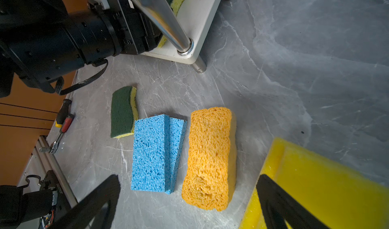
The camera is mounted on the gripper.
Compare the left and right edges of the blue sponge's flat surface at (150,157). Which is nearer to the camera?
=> the right edge
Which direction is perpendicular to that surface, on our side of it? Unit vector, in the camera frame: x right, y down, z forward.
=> (-0.43, -0.20, -0.88)
